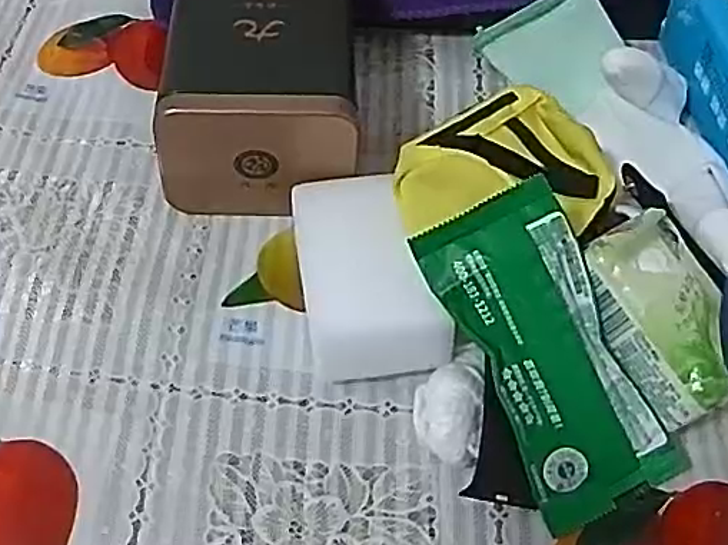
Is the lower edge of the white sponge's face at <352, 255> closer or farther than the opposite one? Closer
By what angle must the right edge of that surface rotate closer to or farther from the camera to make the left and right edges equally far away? Turn it 6° farther from the camera
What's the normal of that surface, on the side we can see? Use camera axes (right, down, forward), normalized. [-0.08, -0.58, -0.81]
